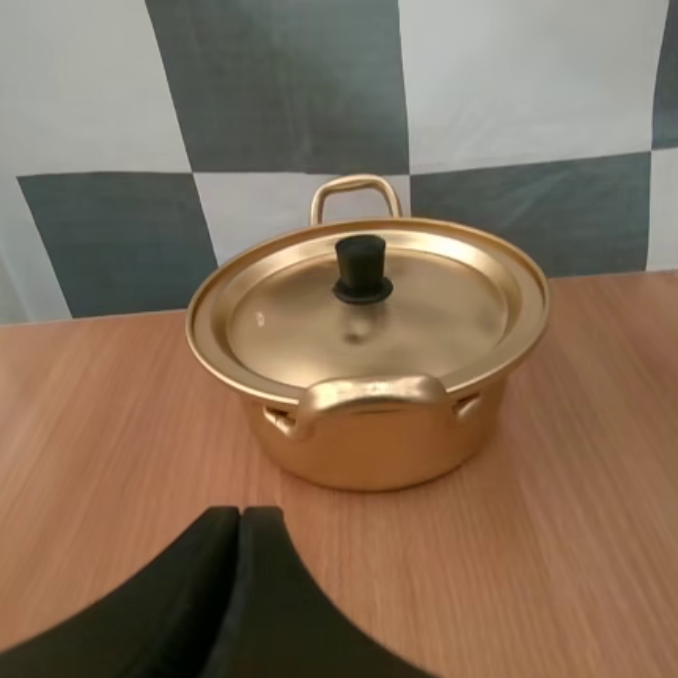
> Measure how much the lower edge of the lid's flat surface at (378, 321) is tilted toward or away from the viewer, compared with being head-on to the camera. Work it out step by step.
Normal (right, down, forward): (-0.06, -0.84, -0.53)
Result: 59° toward
